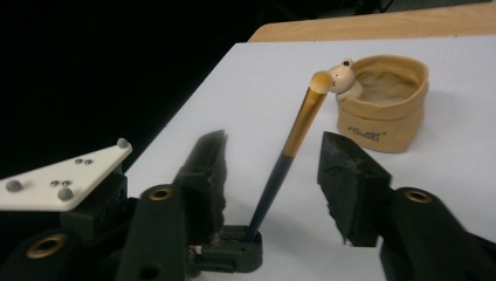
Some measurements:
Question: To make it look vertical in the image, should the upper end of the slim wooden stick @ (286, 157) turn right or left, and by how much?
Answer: turn it 25° left

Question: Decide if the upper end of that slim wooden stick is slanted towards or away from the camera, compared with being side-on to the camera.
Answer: towards

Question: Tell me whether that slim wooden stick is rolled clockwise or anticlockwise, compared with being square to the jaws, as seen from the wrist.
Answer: clockwise

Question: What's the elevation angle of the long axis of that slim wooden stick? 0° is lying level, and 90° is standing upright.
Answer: 47°

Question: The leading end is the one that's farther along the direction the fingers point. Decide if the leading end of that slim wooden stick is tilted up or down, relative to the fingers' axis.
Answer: down

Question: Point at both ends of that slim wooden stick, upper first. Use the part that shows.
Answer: (326, 71) and (246, 242)

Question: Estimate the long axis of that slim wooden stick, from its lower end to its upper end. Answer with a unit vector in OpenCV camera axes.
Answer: [0.27, -0.79, -0.56]

